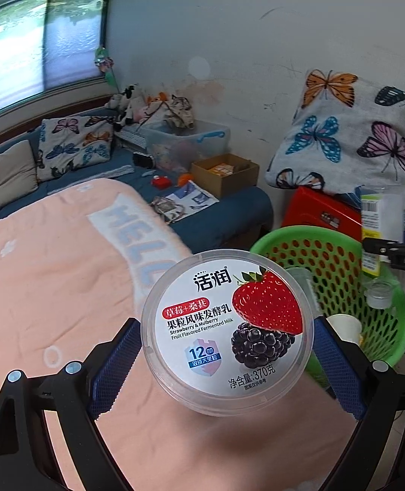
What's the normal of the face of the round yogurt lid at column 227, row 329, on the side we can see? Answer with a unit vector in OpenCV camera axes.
x=-0.05, y=-0.59, z=-0.80
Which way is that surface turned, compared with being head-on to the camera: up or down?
up
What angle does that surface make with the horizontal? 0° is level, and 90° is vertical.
13°
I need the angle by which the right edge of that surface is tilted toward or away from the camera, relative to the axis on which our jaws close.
away by 1°
